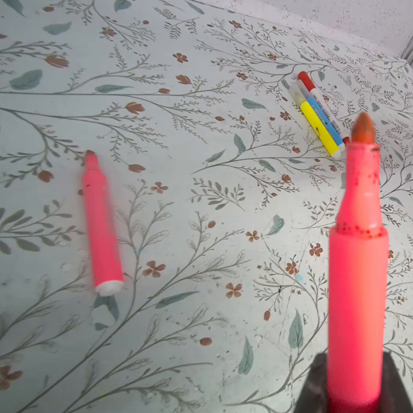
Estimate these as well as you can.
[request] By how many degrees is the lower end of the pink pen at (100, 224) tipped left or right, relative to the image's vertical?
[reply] right by 8°
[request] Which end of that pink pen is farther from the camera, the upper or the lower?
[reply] upper
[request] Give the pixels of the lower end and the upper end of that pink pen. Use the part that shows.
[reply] (110, 295) and (90, 150)
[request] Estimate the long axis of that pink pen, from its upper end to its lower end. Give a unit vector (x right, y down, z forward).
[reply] x=0.22, y=0.83, z=-0.52
